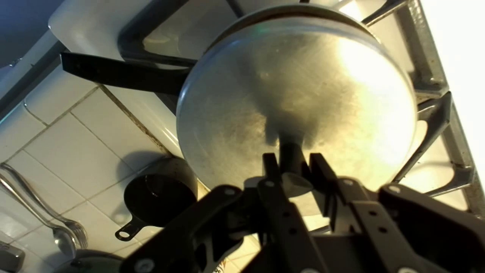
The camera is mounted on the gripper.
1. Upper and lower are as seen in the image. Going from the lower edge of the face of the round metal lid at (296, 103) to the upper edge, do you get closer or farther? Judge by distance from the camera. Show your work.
Normal (right, down, forward): [-0.11, 0.60, -0.79]
Result: Closer
